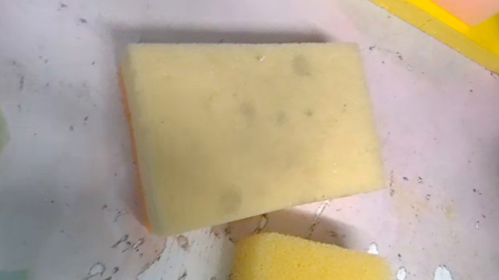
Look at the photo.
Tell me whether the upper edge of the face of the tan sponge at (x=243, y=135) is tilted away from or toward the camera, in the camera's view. Away.
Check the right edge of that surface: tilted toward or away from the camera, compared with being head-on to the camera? Away.
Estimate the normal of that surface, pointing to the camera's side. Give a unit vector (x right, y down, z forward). (0.44, -0.21, -0.87)
